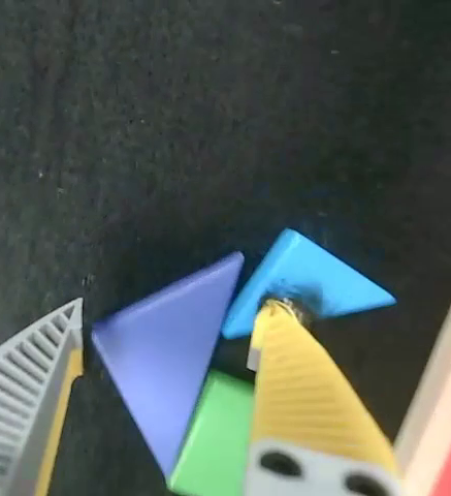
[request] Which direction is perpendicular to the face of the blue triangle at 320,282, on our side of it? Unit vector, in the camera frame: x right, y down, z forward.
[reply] (0.17, 0.24, -0.95)
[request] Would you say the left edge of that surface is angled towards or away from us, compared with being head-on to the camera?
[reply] Towards.
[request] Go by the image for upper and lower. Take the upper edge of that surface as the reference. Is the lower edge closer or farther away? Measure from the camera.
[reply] Farther away.
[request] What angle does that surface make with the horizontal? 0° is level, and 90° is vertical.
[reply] 6 deg.
